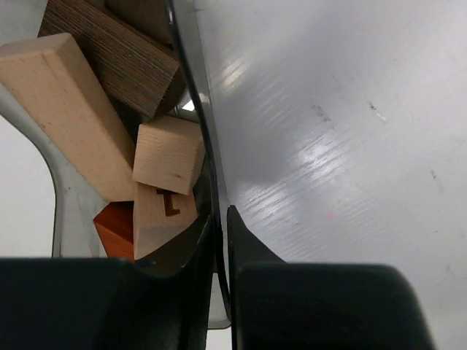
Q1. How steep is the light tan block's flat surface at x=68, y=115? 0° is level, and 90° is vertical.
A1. 21°

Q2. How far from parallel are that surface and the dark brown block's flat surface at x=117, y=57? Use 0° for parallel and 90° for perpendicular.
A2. 24°

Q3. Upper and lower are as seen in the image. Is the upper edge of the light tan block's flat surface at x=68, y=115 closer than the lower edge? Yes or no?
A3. yes

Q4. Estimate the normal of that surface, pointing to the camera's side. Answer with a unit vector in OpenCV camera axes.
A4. [-0.03, 0.68, -0.73]

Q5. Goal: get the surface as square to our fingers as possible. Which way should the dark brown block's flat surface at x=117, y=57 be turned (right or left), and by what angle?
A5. turn it right by 6°

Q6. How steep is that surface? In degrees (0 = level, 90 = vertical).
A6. 3°

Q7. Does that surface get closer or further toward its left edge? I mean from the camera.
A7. further

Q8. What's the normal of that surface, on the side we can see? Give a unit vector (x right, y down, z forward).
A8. [-0.10, 0.34, -0.93]

